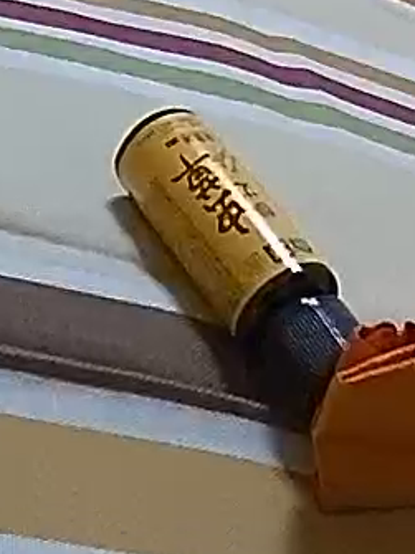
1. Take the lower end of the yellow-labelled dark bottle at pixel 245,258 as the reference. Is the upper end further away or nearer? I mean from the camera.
further away
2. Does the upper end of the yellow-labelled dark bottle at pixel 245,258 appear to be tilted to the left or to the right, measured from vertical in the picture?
left
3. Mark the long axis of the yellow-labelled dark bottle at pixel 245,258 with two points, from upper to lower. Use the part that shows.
144,119 and 338,403
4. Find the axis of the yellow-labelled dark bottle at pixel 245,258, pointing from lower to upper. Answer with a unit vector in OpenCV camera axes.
(-0.48, -0.72, 0.51)
